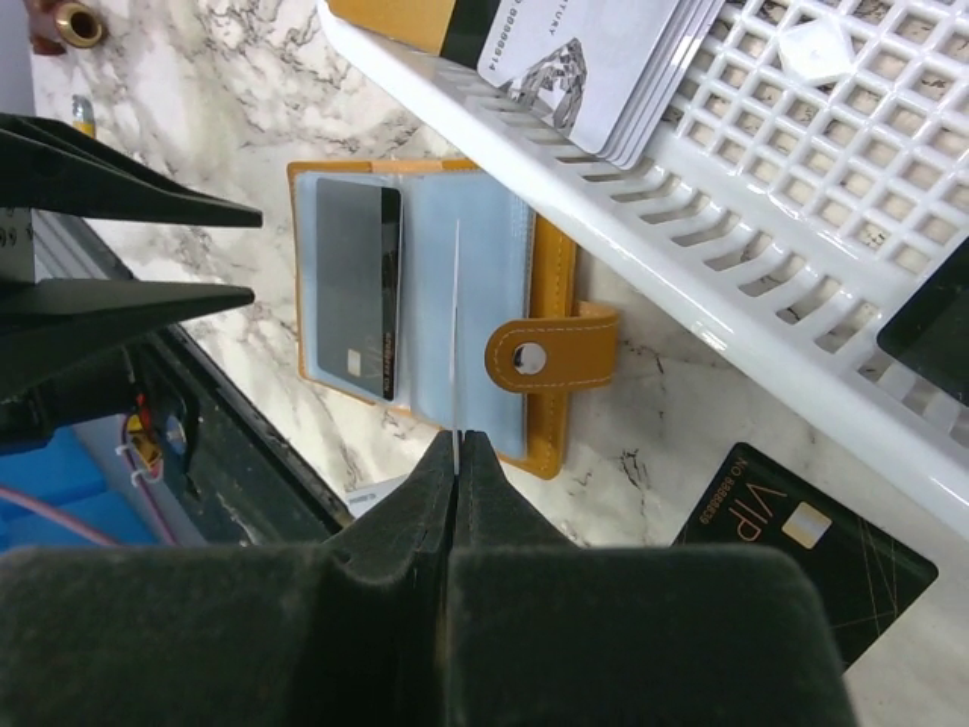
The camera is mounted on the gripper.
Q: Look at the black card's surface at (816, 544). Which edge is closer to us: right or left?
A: Right
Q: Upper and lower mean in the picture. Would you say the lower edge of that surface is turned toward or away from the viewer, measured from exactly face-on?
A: Away
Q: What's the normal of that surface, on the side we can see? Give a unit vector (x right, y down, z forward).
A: (-0.66, 0.20, -0.72)
